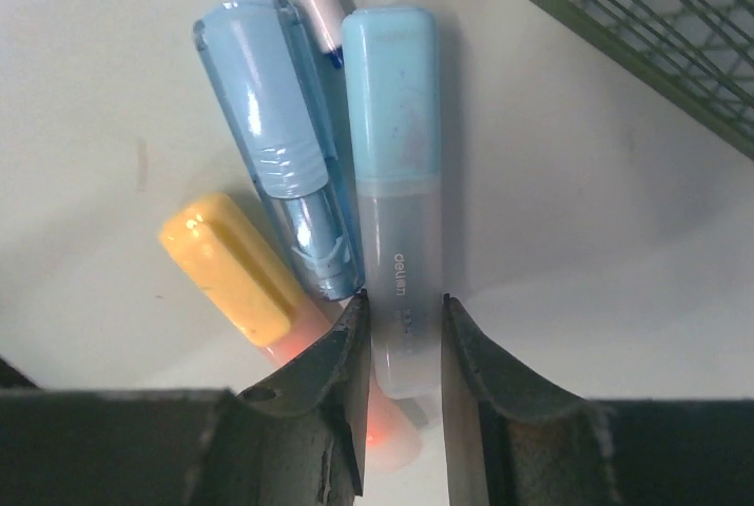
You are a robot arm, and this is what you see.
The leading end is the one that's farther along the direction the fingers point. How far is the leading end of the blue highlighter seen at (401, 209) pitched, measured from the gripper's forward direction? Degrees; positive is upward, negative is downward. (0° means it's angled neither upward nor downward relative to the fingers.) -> 64
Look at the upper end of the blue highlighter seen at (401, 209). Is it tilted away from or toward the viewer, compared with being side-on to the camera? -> toward the viewer
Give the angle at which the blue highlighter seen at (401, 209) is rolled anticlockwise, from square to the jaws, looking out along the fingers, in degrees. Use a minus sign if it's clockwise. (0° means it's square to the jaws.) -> 2
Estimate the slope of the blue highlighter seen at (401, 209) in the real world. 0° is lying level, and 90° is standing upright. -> 1°
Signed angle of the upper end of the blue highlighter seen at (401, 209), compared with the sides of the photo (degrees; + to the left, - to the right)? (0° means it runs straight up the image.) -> 2
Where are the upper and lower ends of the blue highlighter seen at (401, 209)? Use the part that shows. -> (393, 7) and (409, 397)
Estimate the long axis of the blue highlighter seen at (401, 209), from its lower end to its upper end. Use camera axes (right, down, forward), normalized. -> (-0.06, -0.90, -0.42)
